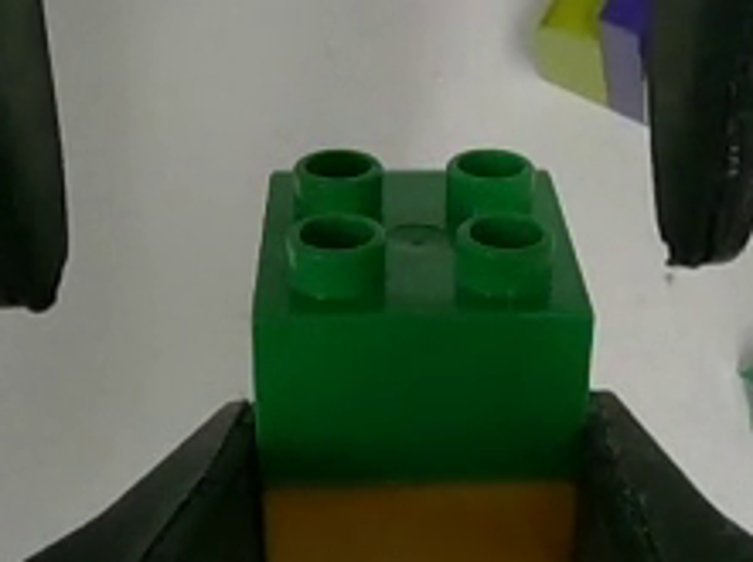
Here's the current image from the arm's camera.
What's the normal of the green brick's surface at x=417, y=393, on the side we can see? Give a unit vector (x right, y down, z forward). x=0.02, y=0.48, z=-0.88
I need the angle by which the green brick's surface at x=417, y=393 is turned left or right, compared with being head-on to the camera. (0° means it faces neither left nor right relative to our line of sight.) Right by 3 degrees.
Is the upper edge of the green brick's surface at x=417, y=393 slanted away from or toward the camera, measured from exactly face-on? Toward the camera.
